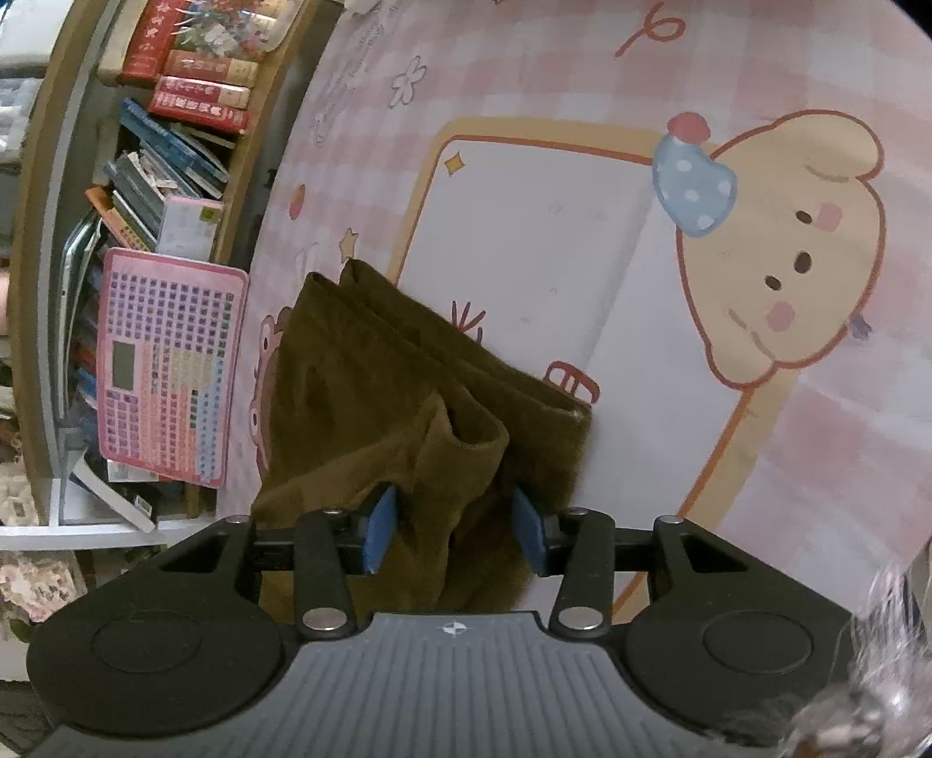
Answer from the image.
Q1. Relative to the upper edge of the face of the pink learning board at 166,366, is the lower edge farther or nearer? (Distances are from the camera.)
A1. Farther.

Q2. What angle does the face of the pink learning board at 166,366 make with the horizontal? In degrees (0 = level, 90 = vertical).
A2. 63 degrees.

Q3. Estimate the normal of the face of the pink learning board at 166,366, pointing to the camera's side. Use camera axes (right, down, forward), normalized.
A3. x=0.25, y=0.34, z=-0.91

